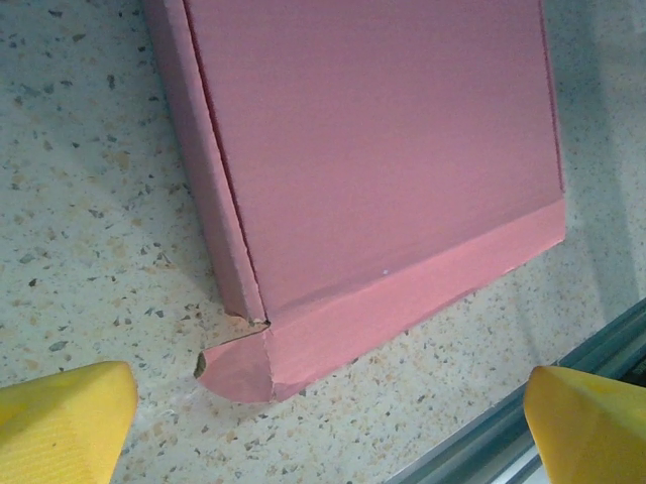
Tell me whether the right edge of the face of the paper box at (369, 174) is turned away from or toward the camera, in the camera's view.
Away.
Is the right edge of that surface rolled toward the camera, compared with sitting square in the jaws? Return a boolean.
False
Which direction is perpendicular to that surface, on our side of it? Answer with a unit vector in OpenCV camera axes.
[0.55, 0.02, -0.83]
